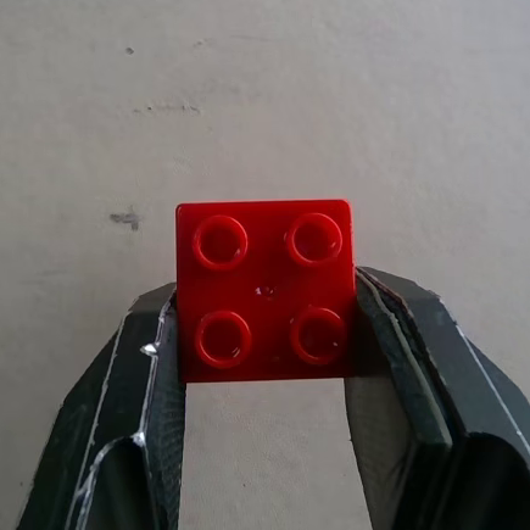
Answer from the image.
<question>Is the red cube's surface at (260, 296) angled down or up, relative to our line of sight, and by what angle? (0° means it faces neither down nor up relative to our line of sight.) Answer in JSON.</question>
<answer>{"direction": "down", "degrees": 4}</answer>
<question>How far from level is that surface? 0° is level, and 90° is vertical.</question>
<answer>10°.</answer>
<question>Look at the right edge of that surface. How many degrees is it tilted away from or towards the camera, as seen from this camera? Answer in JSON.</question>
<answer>{"direction": "away", "degrees": 4}</answer>
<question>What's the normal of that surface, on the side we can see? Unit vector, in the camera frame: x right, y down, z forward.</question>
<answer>[0.08, 0.01, -1.00]</answer>
